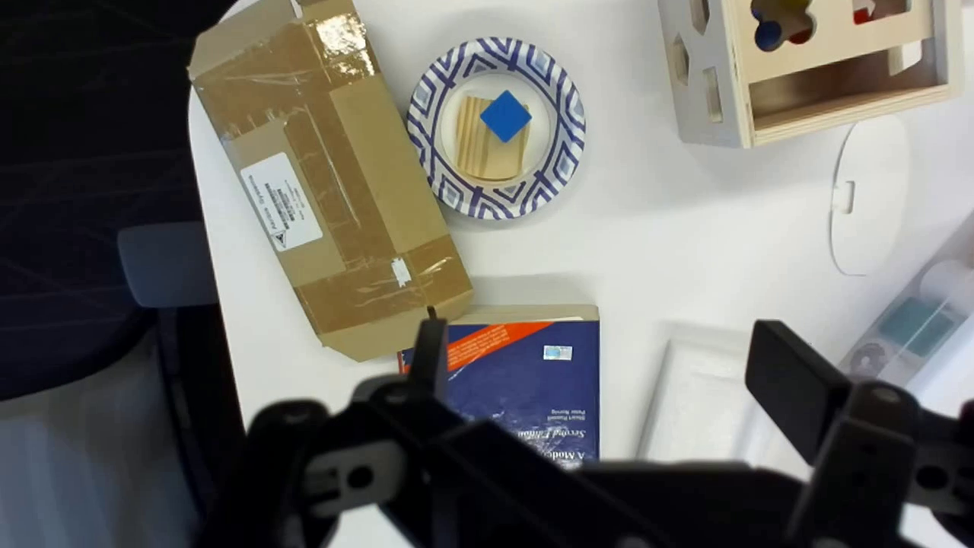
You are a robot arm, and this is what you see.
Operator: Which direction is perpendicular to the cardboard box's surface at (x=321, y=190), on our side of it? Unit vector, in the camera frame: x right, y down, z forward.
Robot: (-0.23, 0.34, -0.91)
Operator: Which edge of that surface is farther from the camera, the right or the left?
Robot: Left
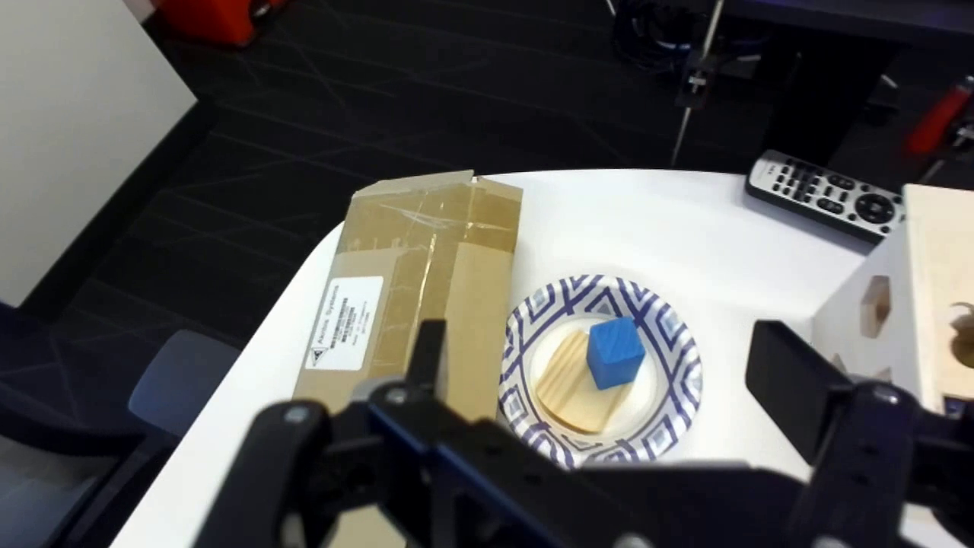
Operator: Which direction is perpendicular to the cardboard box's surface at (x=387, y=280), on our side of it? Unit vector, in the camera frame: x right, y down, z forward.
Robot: (-0.33, -0.44, -0.83)
